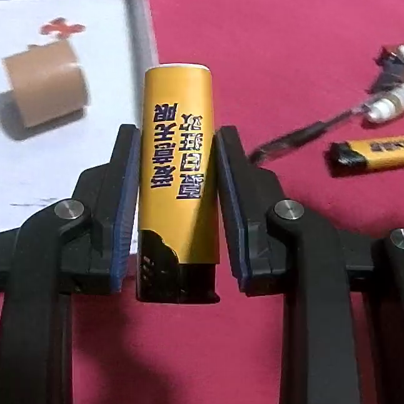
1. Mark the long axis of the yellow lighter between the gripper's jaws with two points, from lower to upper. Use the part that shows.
<176, 303> and <177, 63>
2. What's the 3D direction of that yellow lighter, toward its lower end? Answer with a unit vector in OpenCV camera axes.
[0.02, 0.99, -0.15]
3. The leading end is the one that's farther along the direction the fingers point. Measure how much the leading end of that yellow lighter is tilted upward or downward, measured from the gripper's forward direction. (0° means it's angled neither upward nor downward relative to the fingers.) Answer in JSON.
{"direction": "up", "degrees": 43}
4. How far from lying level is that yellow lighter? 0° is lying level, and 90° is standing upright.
20°
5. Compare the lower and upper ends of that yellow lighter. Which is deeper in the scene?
upper
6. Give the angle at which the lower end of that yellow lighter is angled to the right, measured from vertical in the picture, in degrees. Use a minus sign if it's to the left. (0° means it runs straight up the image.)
0
